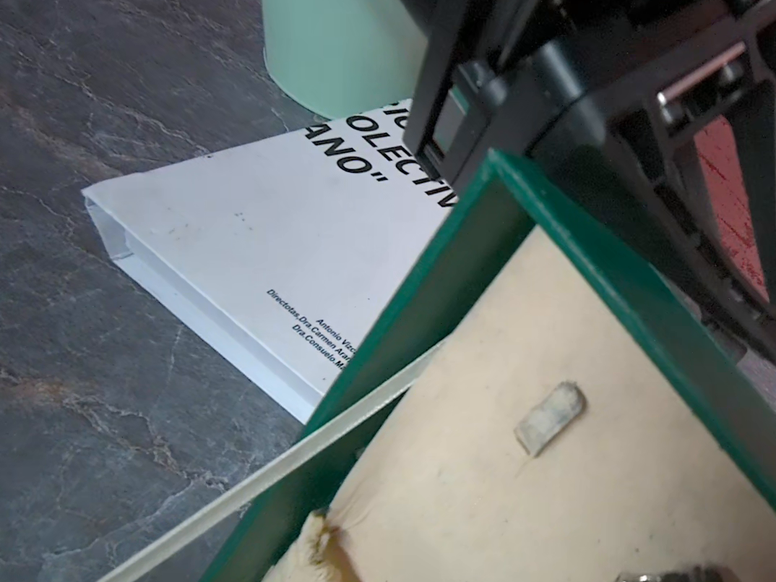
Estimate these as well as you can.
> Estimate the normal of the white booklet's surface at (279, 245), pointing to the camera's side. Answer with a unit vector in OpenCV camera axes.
x=0.08, y=-0.61, z=-0.79
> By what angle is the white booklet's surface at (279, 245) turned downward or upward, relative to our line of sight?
Upward by 41°.
